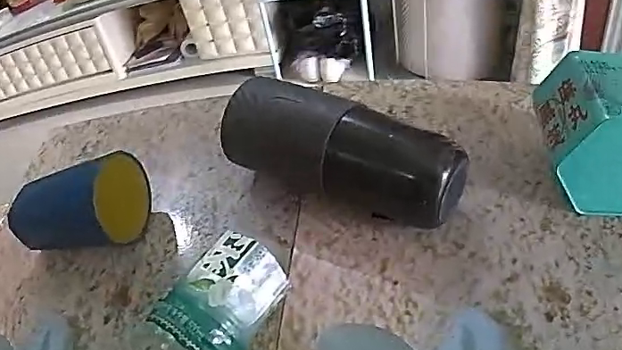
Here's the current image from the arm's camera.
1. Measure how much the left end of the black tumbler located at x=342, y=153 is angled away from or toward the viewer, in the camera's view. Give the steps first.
Ends: left x=224, y=113; right x=458, y=200
Axis, right to left (right, down, forward): [-0.85, -0.34, 0.40]
Result: Away by 22 degrees.
